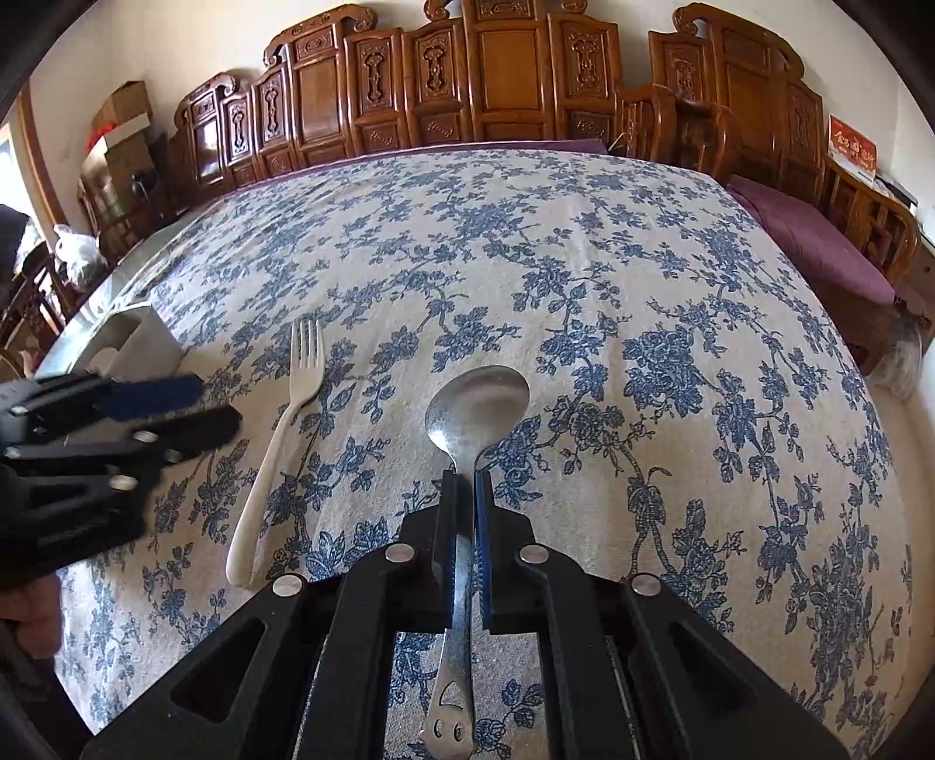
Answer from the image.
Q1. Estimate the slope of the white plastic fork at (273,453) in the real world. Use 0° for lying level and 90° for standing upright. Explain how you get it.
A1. Ends: upper (328,325); lower (234,585)
Axis, lower to upper (right, down, forward): (0.03, -0.72, 0.69)
Up: (-0.10, -0.64, -0.76)
Result: 4°.

